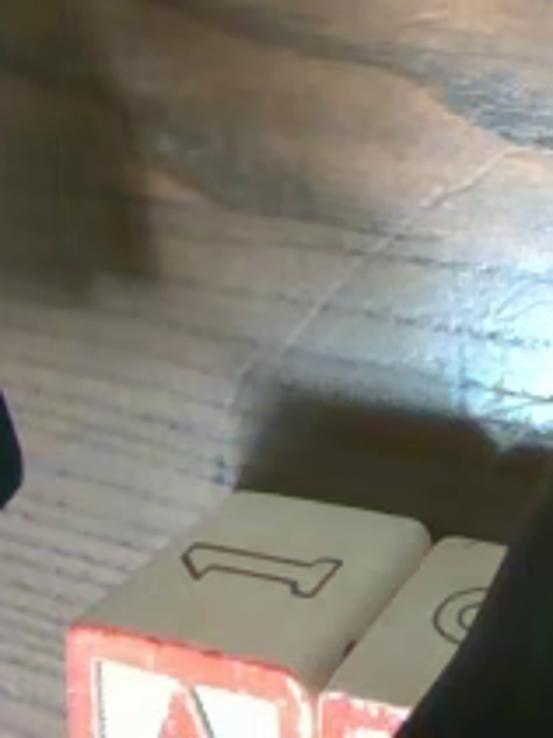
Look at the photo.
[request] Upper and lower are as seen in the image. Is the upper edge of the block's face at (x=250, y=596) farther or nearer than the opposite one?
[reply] farther
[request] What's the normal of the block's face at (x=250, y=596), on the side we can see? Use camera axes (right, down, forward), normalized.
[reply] [-0.07, -0.91, -0.40]
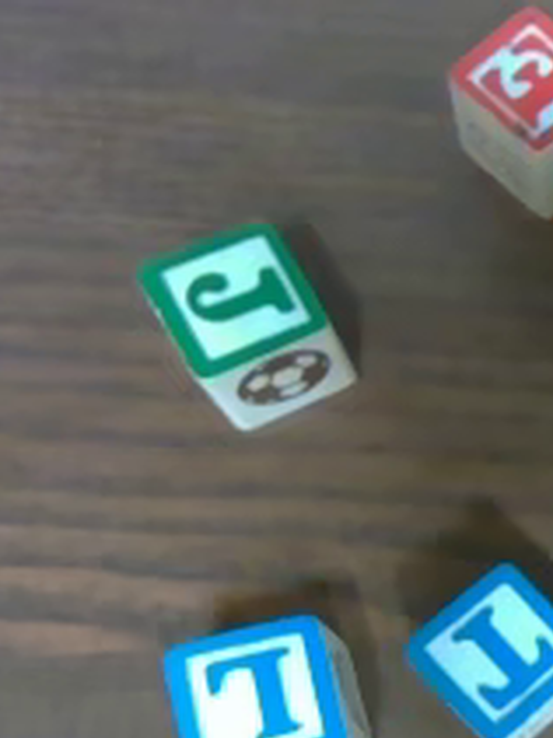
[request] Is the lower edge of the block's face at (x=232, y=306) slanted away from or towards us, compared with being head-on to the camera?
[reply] towards us
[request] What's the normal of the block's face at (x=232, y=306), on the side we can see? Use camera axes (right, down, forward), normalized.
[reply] [-0.23, -0.38, -0.90]
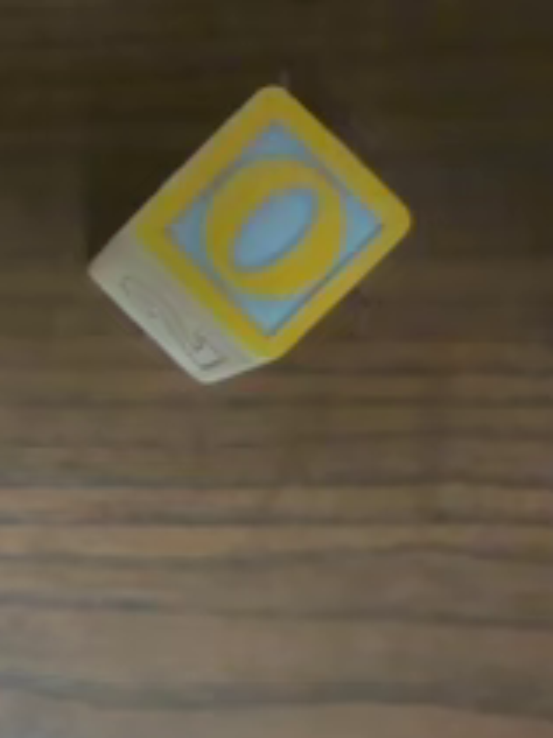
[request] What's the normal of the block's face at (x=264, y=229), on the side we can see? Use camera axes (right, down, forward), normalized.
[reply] [0.31, -0.10, -0.94]
